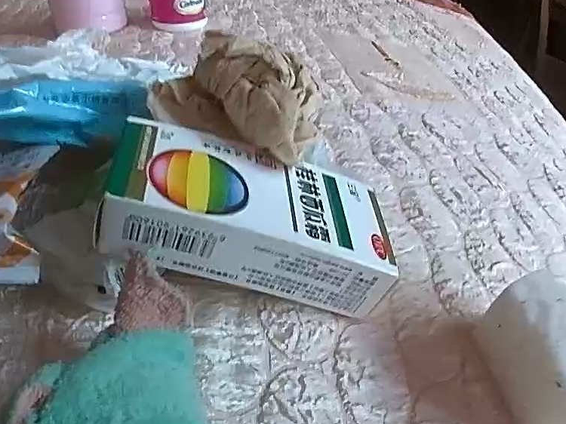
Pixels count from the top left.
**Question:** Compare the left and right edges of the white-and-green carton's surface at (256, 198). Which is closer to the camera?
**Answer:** the left edge

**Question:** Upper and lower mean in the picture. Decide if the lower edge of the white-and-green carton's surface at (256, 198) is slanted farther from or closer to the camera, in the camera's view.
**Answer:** closer to the camera

